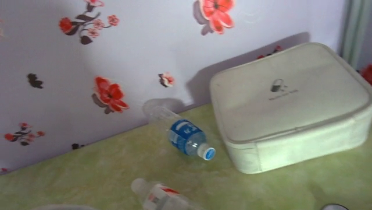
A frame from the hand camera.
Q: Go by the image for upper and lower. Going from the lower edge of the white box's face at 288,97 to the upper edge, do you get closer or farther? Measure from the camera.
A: farther
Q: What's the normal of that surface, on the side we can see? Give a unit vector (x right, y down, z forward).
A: (-0.33, -0.70, -0.63)
